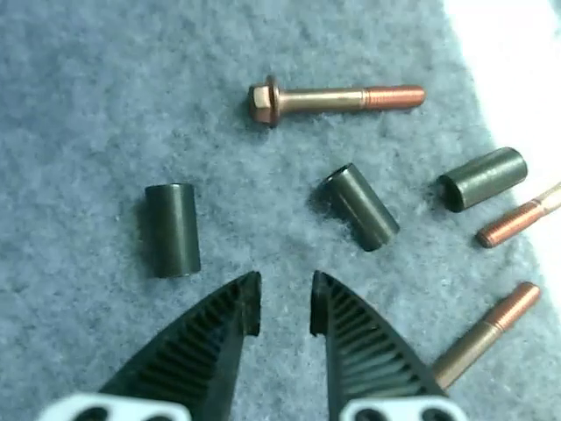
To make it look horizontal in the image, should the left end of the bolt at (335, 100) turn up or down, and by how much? Turn it 2 degrees up
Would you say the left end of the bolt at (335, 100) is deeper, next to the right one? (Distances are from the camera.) No
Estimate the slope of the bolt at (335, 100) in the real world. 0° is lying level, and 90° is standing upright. 7 degrees
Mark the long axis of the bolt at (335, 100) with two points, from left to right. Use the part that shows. (249, 102) and (425, 97)
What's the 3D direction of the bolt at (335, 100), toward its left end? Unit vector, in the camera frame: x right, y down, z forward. [-0.96, 0.10, -0.25]
